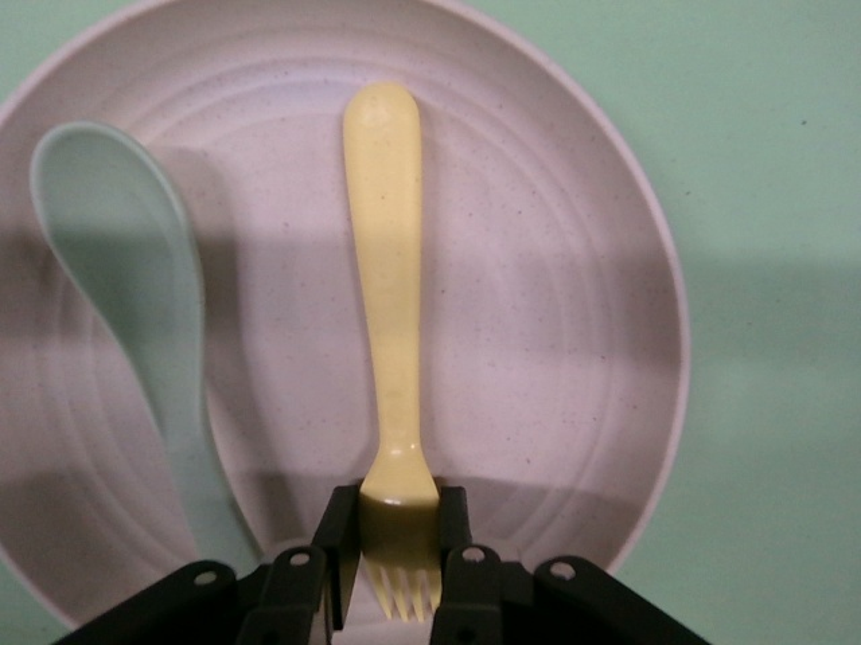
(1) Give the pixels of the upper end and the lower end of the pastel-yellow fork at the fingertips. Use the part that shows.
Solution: (382, 82) and (404, 623)
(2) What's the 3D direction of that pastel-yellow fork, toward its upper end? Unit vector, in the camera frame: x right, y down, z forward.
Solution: (-0.03, -0.99, -0.12)
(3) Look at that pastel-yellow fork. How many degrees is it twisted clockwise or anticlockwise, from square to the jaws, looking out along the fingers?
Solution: anticlockwise by 1 degree
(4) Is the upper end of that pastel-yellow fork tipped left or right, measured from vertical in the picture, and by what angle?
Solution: left by 2 degrees
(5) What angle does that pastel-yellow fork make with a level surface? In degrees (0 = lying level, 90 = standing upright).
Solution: 0 degrees
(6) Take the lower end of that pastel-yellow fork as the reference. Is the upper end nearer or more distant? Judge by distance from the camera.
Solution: nearer
